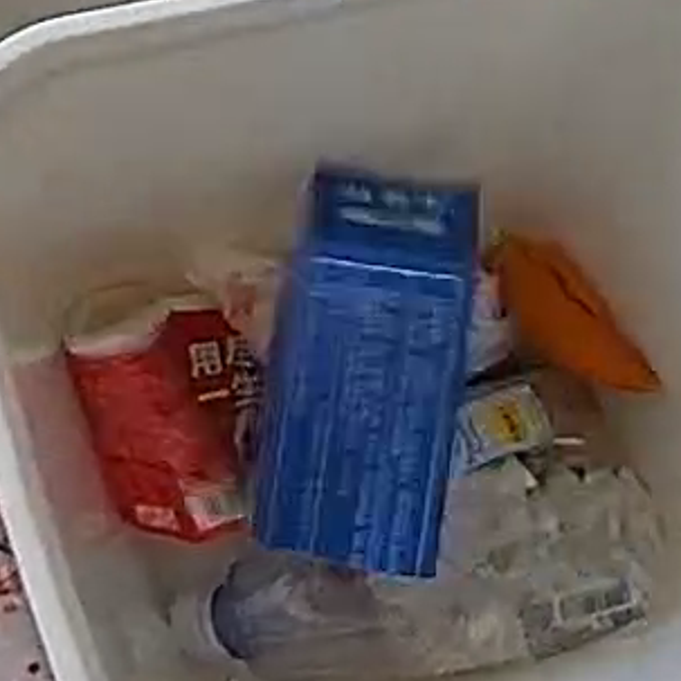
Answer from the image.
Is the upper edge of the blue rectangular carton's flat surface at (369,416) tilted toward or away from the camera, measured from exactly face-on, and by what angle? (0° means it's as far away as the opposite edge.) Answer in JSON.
{"direction": "toward", "degrees": 7}
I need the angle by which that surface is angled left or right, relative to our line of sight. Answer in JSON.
{"direction": "left", "degrees": 7}
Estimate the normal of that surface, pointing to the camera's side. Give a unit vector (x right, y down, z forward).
[-0.14, 0.06, -0.99]
